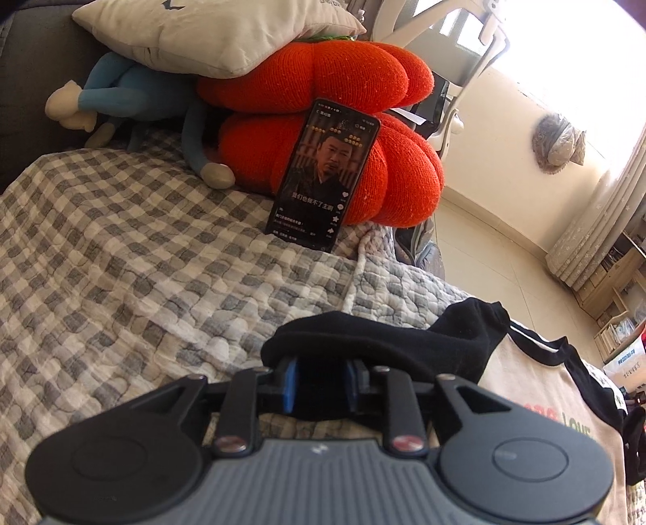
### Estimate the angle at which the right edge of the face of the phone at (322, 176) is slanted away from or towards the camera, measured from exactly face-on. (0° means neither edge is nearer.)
1 deg towards.

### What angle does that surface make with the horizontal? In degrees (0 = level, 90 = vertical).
67 deg.

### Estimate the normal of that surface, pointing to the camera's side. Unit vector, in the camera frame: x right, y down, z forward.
[-0.01, 0.27, -0.96]

